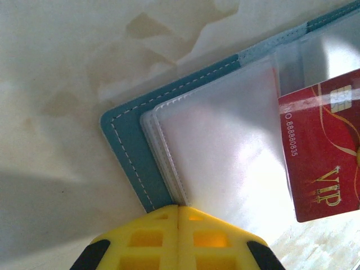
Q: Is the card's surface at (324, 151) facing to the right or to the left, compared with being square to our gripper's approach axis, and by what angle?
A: 2 degrees right.
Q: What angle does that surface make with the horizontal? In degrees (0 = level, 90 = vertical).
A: 27 degrees.
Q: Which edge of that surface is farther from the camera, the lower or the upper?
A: Lower.
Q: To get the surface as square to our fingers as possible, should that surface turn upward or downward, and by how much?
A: Turn it 1 degree up.
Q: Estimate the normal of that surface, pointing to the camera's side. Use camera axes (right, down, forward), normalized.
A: x=0.04, y=0.45, z=-0.89
